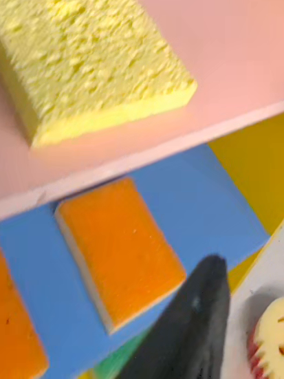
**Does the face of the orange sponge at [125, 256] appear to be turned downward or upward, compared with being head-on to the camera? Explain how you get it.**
Normal (right, down, forward): (0.25, -0.55, -0.80)
Result: Up

